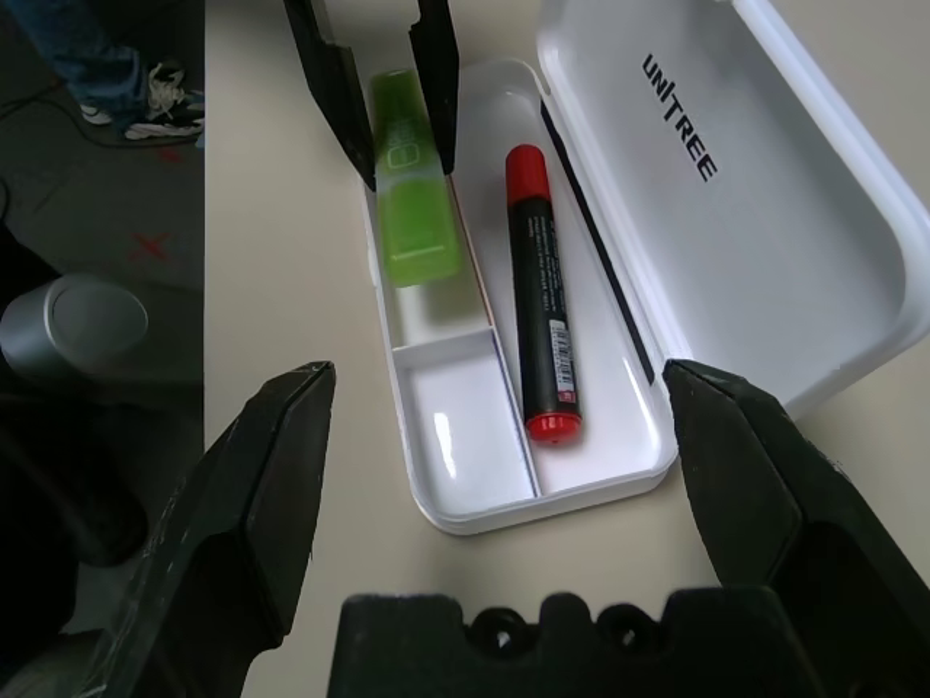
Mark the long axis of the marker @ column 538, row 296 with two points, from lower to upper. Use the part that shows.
column 554, row 443 and column 521, row 145

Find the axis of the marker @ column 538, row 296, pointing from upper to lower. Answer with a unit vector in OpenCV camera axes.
x=0.03, y=0.89, z=-0.45

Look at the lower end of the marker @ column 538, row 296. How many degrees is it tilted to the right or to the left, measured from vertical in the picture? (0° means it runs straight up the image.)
6° to the right

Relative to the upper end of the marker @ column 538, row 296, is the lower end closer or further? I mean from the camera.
Closer

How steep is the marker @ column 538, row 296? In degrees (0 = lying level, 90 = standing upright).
0°

